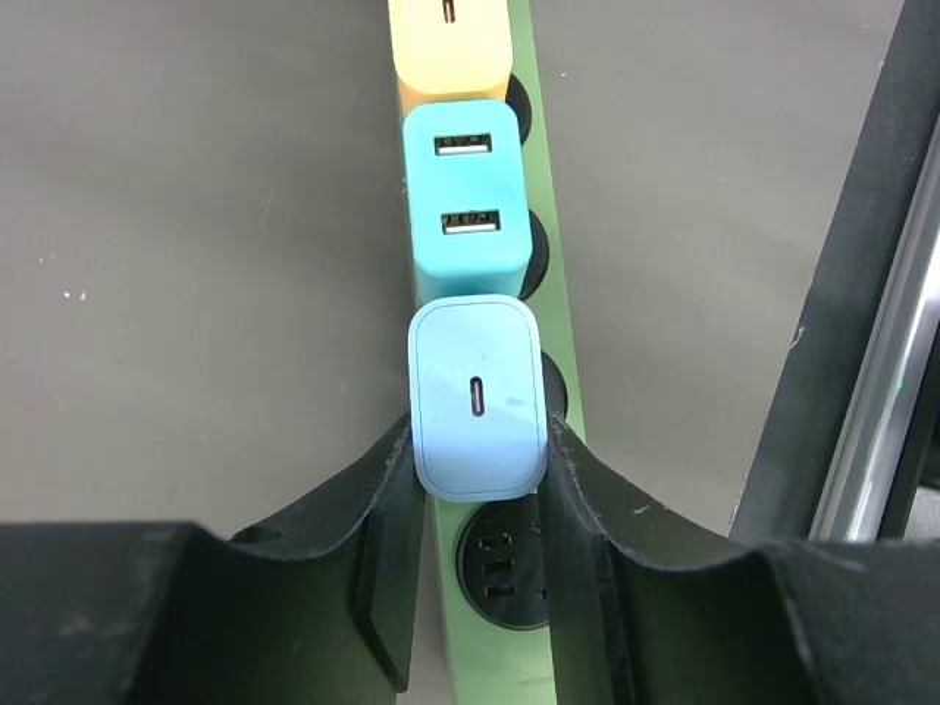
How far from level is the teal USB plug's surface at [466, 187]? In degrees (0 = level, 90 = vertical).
0 degrees.
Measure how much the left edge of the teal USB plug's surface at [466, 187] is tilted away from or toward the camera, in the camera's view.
3 degrees toward.
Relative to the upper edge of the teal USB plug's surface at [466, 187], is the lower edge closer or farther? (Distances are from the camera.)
Closer.
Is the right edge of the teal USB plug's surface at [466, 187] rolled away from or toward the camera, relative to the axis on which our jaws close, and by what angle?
5 degrees away.
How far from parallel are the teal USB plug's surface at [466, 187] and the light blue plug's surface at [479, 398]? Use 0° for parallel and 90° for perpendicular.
1 degree.
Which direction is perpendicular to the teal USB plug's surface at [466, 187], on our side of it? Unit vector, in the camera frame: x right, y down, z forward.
[0.06, -0.12, -0.99]
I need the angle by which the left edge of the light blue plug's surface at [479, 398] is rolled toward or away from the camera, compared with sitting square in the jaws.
6 degrees toward.
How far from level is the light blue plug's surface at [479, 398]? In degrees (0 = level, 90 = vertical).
1 degree.
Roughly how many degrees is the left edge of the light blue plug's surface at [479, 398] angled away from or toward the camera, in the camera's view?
5 degrees toward.
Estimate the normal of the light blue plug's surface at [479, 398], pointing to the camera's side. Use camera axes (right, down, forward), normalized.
[0.07, -0.11, -0.99]
